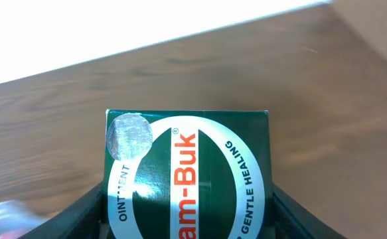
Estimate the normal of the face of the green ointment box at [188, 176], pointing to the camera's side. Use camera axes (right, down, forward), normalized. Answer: (0.05, -0.20, -0.98)
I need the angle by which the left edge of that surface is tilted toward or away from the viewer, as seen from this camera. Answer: 2° toward the viewer
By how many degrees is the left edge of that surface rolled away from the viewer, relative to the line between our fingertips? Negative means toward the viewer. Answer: -2
